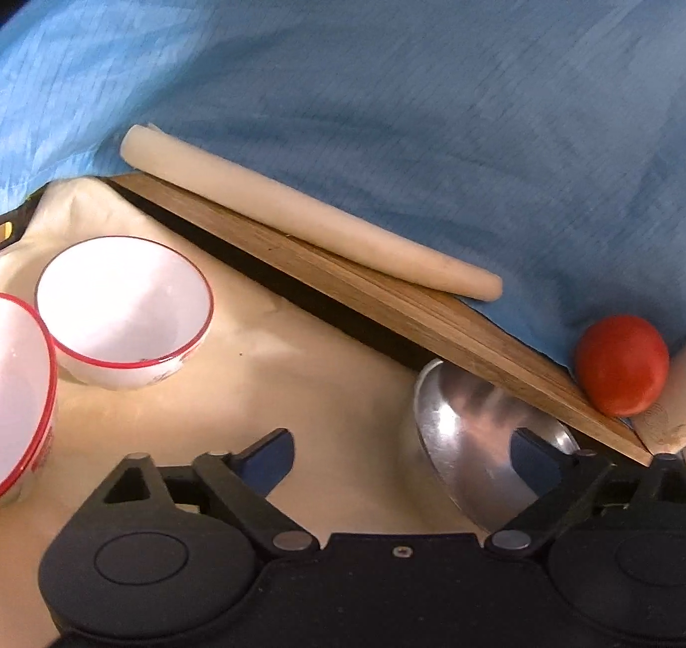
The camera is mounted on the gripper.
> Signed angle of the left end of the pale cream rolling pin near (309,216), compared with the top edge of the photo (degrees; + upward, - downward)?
23
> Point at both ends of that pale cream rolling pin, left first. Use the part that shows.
(119,148) and (496,304)
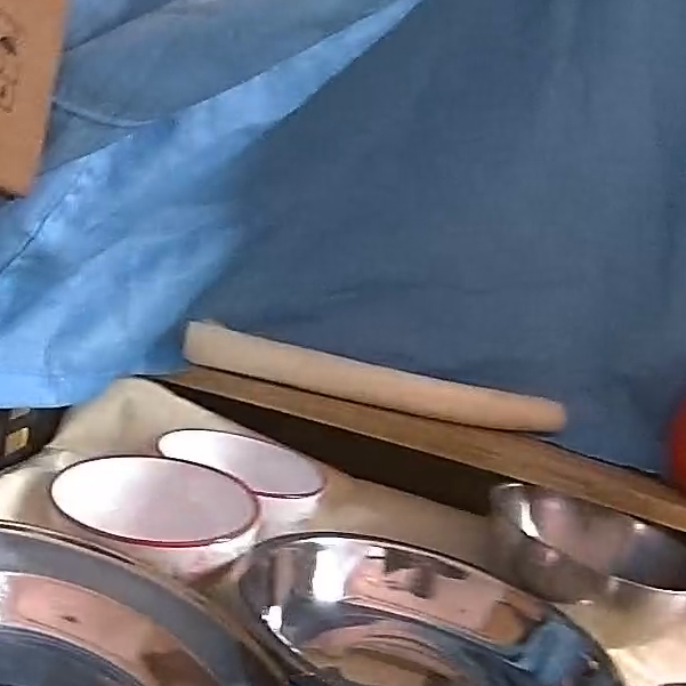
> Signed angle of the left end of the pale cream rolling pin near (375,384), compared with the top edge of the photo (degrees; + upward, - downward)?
12
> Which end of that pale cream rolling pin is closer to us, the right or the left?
left
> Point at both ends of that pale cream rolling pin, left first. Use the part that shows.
(183,345) and (564,428)
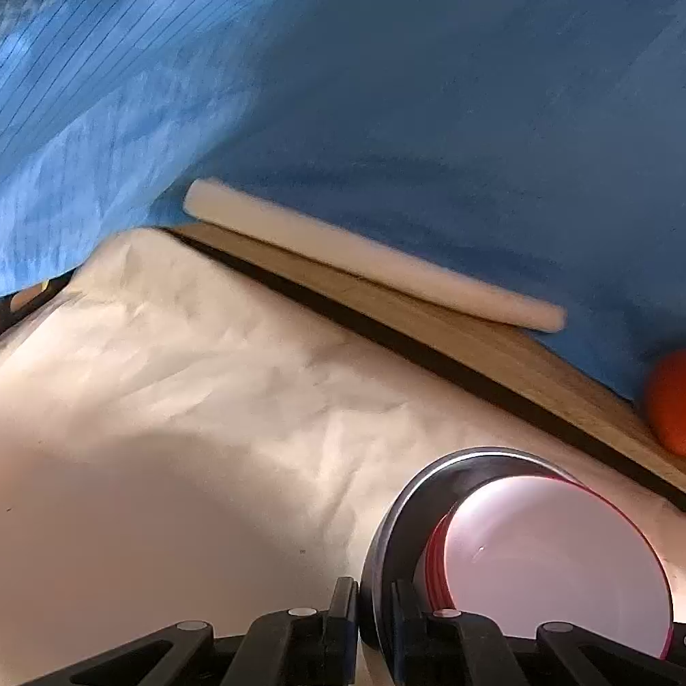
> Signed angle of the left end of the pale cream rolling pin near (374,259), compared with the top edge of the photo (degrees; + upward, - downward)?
20
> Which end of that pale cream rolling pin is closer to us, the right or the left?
left
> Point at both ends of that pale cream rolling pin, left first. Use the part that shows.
(184,201) and (558,337)
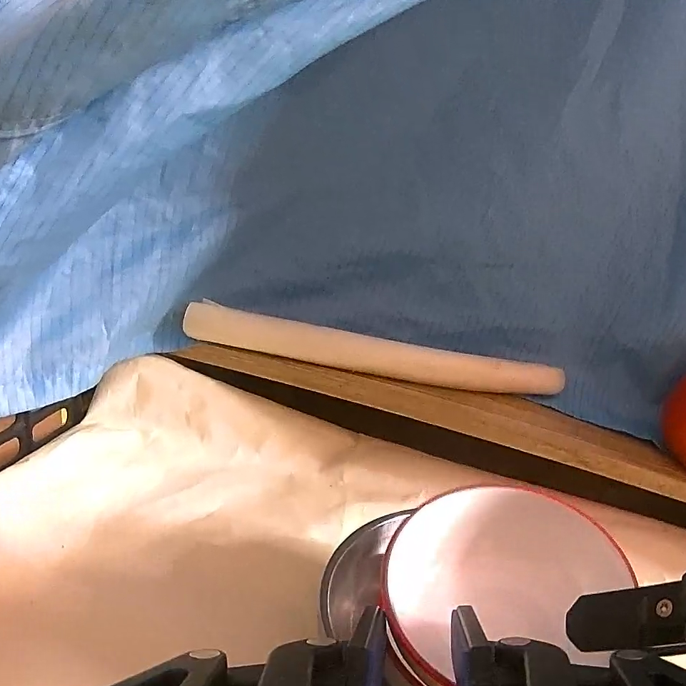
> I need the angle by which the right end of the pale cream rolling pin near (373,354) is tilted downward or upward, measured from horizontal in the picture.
down by 10 degrees
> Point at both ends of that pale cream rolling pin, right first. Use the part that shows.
(562,393) and (182,326)
